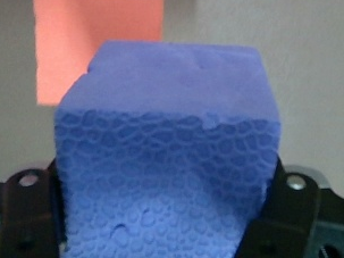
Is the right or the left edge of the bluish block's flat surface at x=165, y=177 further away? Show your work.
Normal (right, down, forward): x=-0.12, y=0.47, z=-0.88
Result: The left edge.
